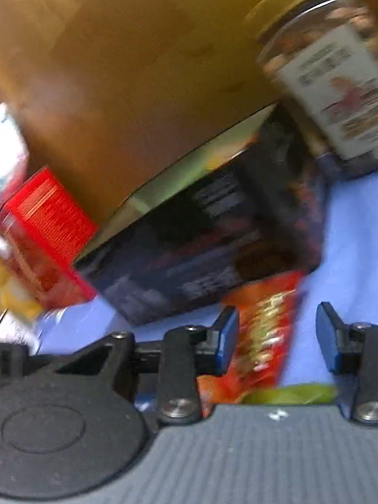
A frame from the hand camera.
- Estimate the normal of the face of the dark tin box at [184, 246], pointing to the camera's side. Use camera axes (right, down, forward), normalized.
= [-0.39, 0.63, -0.67]
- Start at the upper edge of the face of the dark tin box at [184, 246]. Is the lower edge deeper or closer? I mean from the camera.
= deeper
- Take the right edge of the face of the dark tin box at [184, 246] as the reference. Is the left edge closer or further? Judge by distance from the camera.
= further
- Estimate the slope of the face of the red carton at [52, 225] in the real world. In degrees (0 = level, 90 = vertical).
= 83°
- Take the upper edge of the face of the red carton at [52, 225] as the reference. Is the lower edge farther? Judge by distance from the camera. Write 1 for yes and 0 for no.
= 0
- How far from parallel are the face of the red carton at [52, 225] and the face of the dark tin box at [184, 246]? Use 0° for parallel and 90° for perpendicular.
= 87°
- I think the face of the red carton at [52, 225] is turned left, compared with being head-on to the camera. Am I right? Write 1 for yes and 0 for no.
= 0
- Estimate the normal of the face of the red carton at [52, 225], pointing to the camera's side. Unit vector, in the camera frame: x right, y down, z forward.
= [0.68, -0.24, -0.69]
